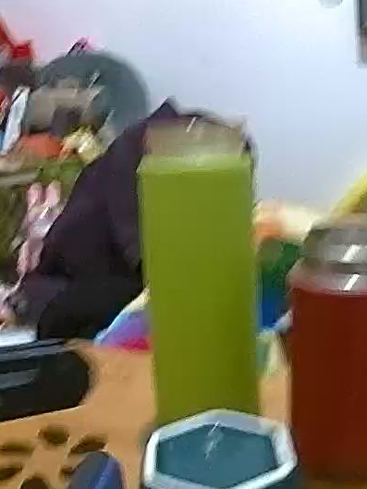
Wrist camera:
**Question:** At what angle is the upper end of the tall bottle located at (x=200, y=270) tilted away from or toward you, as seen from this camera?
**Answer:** Toward me by 16°

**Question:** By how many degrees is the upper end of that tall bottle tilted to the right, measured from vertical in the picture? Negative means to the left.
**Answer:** -2

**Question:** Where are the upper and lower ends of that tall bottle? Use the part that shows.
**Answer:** (x=195, y=119) and (x=208, y=422)

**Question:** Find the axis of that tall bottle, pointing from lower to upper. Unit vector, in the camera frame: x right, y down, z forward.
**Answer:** [-0.05, -0.98, -0.21]

